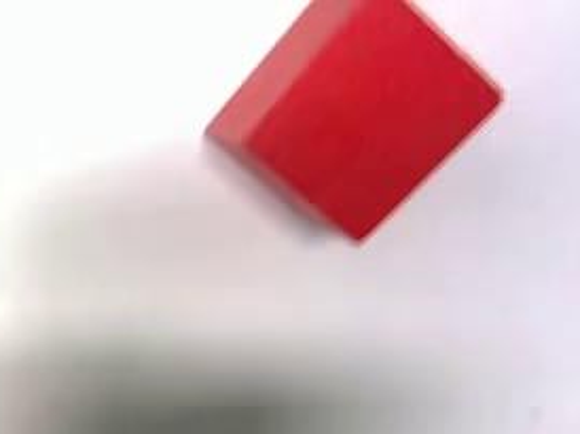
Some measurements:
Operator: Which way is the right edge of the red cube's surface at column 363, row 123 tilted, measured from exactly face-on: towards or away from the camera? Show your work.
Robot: Normal (right, down, forward): [0.29, 0.15, -0.94]
Result: away
